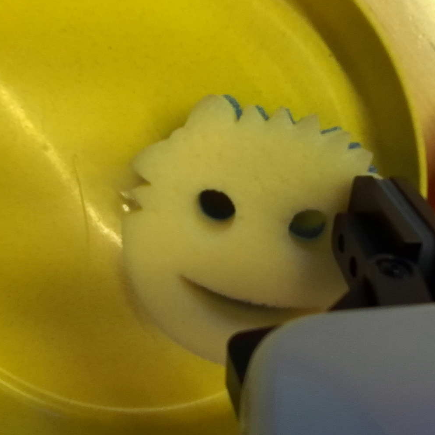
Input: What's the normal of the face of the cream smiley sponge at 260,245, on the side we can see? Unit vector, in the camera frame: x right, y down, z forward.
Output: (-0.21, 0.22, -0.95)
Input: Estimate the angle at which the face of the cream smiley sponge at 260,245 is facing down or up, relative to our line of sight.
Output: down by 16 deg
